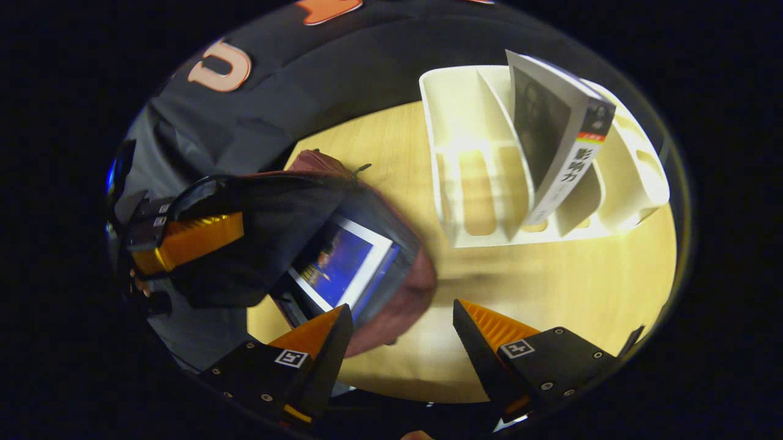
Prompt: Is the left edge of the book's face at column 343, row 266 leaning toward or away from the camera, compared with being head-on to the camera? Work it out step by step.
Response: Normal (right, down, forward): x=-0.42, y=-0.30, z=-0.85
Result: away from the camera

